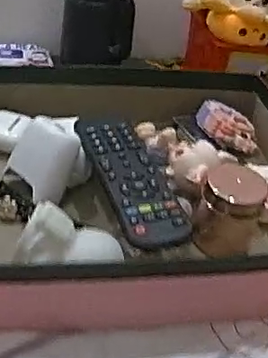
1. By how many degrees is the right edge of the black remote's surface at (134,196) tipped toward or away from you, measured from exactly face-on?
Away by 7°.
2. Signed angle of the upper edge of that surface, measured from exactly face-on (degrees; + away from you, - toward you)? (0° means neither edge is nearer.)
49
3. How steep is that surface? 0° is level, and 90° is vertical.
4°.
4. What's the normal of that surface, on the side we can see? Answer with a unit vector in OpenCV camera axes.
(0.08, -0.78, -0.63)
